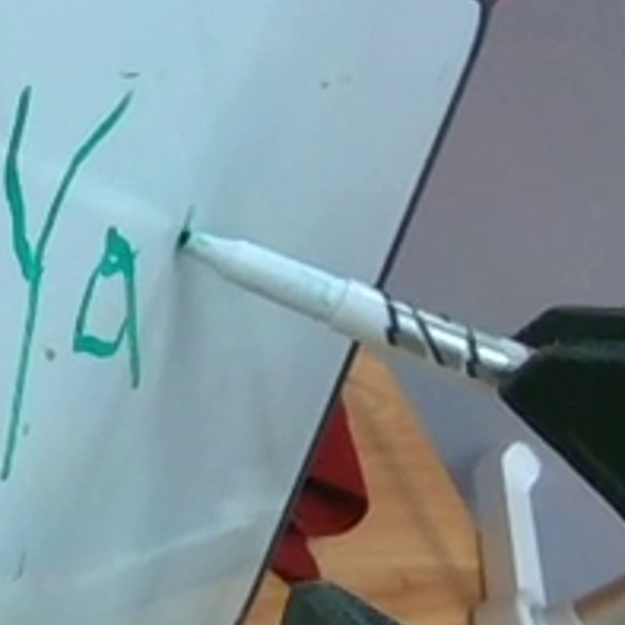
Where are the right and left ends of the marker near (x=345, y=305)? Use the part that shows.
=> (x=520, y=373) and (x=179, y=241)
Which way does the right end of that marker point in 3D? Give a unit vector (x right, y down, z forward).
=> x=0.92, y=0.38, z=-0.07
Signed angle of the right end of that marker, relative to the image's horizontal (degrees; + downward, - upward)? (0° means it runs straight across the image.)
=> 21
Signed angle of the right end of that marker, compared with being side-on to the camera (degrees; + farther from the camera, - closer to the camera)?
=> -3
